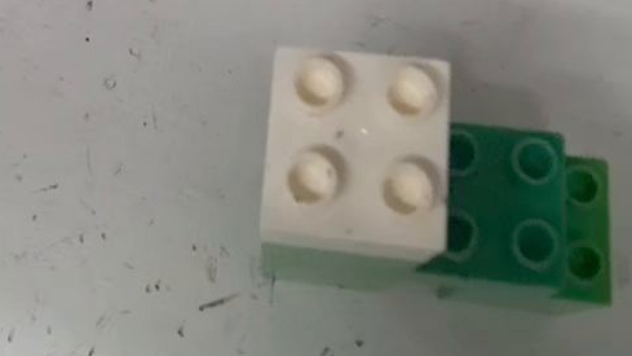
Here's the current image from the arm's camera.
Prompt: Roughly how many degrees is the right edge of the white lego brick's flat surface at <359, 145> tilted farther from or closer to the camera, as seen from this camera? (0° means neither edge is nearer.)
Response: Farther from the camera by 6 degrees

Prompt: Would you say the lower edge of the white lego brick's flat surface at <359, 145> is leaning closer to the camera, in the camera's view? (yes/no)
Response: Yes

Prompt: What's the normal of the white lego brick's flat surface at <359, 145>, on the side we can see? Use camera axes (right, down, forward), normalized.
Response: x=0.05, y=-0.17, z=-0.98

